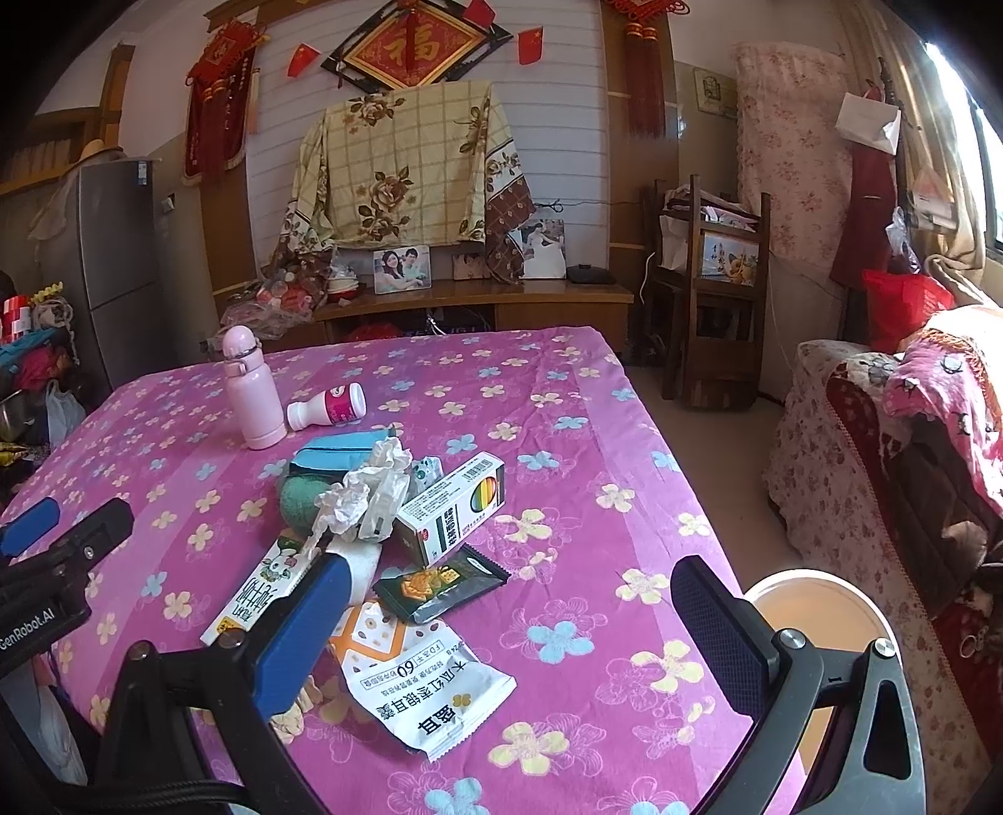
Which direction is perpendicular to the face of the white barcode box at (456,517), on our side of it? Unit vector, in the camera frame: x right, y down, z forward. x=0.78, y=0.29, z=-0.56
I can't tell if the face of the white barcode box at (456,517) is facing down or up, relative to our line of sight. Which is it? Down
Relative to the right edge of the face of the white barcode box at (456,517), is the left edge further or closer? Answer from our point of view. Closer
